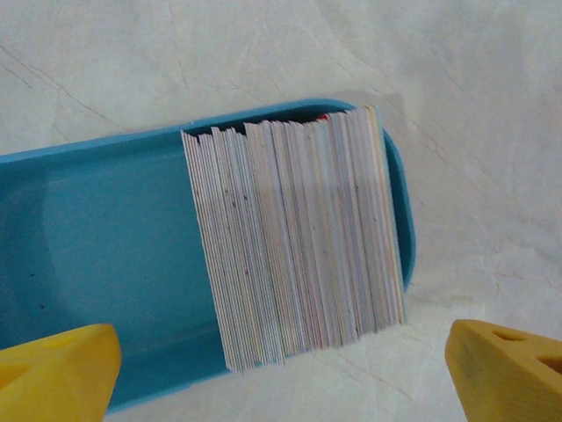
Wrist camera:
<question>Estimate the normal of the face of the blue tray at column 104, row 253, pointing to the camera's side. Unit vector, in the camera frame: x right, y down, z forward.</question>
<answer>[0.21, 0.06, -0.98]</answer>
